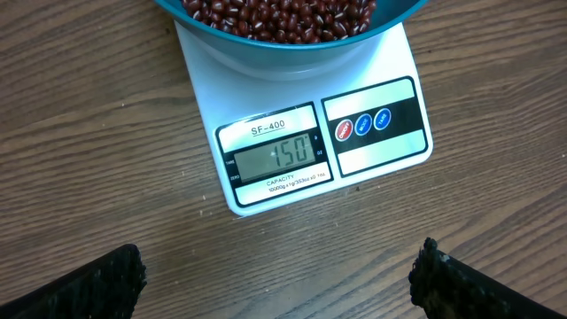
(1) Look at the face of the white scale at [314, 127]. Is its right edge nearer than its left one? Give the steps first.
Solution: Normal (right, down, forward): (0.11, 0.04, -0.99)
Result: No.
